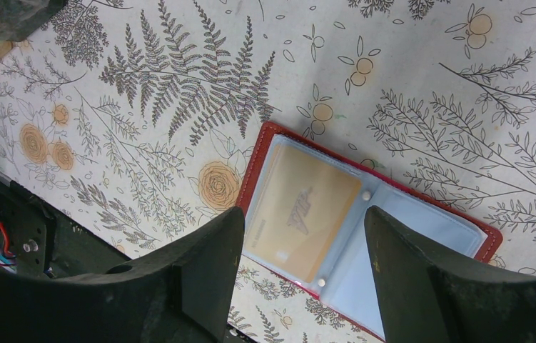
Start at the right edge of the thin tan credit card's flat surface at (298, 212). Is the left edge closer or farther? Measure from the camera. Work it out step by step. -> Normal (right, down, forward): (-0.40, 0.25, -0.88)
Result: Farther.
